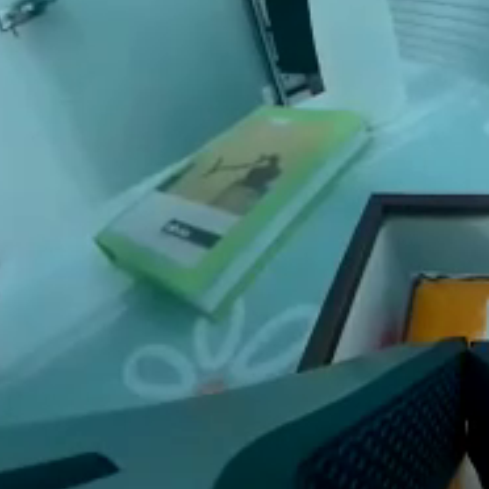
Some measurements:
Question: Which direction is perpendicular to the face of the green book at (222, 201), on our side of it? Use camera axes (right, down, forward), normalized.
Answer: x=-0.41, y=-0.66, z=-0.63

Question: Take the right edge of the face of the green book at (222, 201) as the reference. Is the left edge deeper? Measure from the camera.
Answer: yes

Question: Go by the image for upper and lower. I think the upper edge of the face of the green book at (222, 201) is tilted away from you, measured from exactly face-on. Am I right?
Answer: yes

